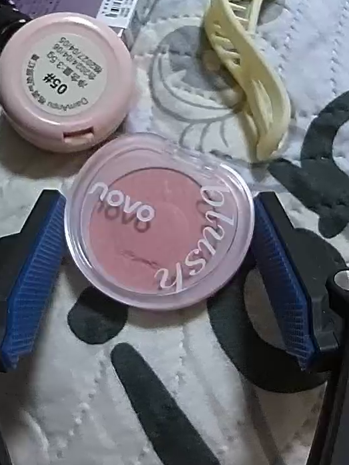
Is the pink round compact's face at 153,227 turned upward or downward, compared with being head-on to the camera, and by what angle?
14 degrees upward
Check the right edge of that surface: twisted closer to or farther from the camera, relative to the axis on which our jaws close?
Closer to the camera
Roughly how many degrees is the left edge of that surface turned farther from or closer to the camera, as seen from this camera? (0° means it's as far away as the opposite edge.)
11 degrees farther from the camera
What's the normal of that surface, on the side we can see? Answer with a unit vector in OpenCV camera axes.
x=-0.13, y=-0.22, z=-0.97
